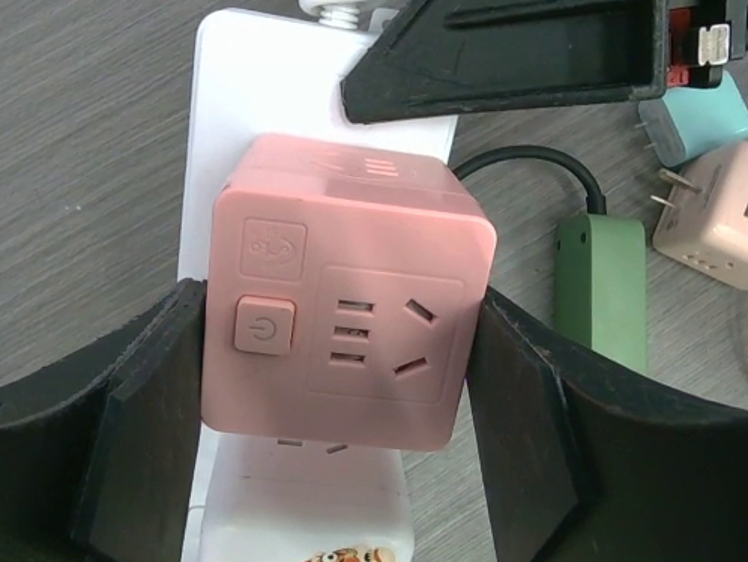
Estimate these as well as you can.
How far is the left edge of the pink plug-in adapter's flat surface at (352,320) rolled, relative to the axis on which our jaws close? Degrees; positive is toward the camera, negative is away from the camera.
0

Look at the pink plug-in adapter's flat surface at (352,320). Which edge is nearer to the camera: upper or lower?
the upper edge

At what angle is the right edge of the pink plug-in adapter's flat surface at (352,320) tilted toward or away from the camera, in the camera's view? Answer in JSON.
{"direction": "away", "degrees": 1}

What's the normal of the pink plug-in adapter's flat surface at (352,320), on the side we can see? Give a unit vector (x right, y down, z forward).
[0.06, 0.34, -0.94]

